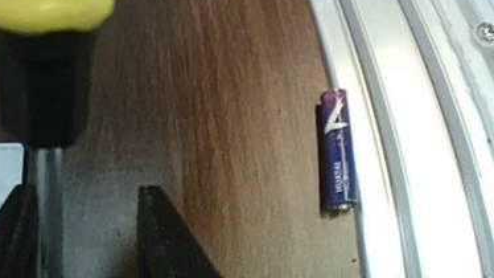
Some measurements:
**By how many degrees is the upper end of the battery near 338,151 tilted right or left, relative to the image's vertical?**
Left by 4 degrees.

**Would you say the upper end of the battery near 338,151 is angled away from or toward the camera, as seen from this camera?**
Away.

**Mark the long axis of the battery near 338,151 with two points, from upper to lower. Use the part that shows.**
332,90 and 340,213

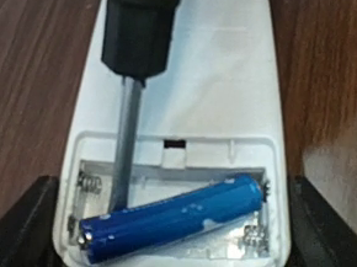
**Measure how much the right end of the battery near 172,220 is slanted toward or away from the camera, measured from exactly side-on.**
Away by 7 degrees.

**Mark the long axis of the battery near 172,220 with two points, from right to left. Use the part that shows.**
262,189 and 79,243

